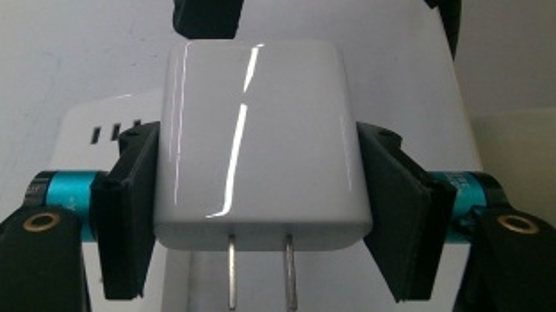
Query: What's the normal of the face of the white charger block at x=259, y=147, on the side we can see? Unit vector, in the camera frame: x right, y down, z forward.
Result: [0.10, -0.45, -0.89]
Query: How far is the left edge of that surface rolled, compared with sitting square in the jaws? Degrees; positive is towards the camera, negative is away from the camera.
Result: -2
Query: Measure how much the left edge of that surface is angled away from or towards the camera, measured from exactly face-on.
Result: Towards by 4°
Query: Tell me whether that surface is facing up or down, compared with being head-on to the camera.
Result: Up
